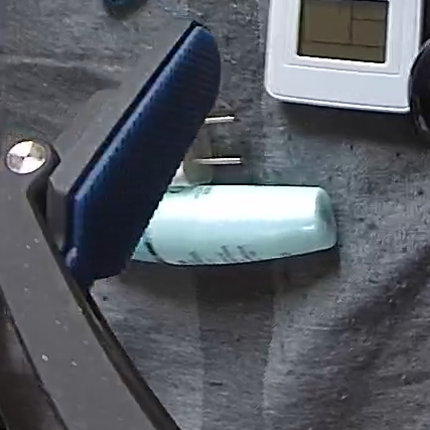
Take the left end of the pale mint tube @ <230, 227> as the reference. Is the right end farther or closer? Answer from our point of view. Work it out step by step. Ends: right <333, 211>; left <127, 236>
Axis, left to right (right, down, forward): (0.92, -0.16, -0.37)
Result: closer
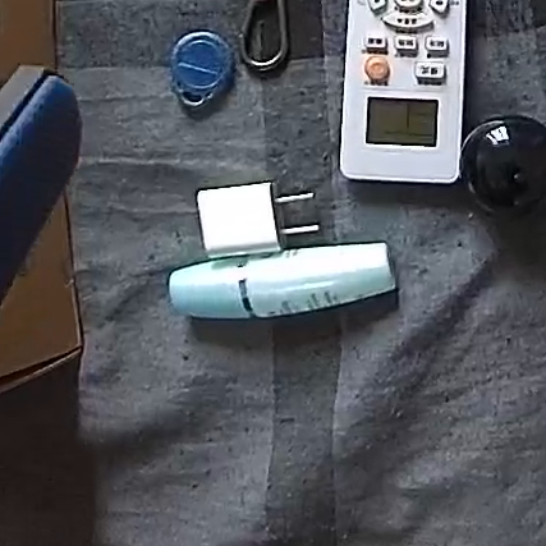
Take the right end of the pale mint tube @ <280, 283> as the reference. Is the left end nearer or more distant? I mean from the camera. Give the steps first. Ends: left <168, 296>; right <391, 265>
Axis, right to left (right, down, forward): (-0.96, 0.16, 0.21)
Result: more distant
